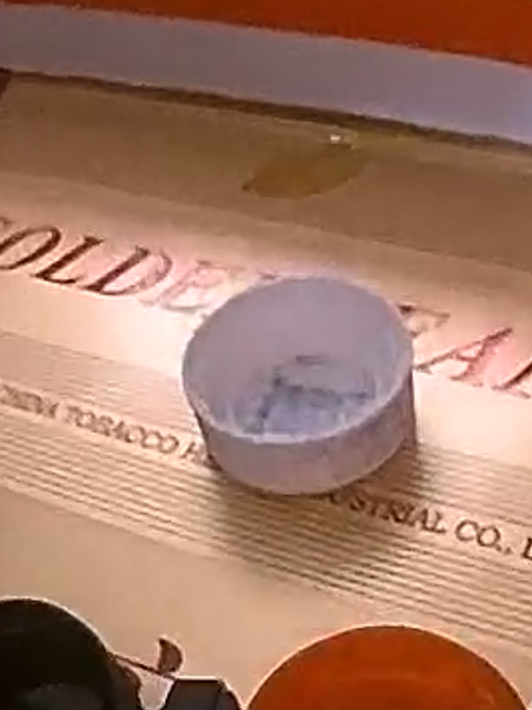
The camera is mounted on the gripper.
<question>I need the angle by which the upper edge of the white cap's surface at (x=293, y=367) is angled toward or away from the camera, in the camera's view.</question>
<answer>33° away</answer>
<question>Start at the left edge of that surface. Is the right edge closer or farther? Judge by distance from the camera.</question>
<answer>Closer</answer>
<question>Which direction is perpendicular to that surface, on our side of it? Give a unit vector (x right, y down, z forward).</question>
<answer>[-0.24, -0.54, -0.81]</answer>
